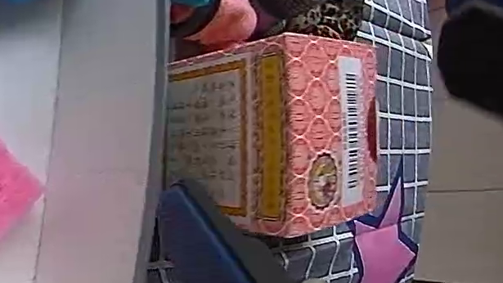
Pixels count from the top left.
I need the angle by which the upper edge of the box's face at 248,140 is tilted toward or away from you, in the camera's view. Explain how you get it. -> Normal (right, down, forward): x=-0.67, y=0.03, z=-0.74
Result: 2° toward
